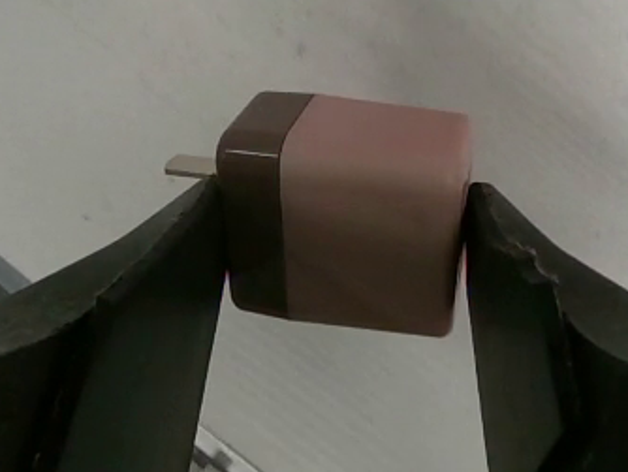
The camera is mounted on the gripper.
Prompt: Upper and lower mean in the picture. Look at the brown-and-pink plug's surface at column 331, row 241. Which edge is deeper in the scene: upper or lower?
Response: Lower

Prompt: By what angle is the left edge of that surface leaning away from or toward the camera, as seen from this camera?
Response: Away by 17°

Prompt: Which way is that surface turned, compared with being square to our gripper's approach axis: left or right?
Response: Left

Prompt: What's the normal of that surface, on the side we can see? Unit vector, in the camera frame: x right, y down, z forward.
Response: [-0.26, 0.56, -0.79]

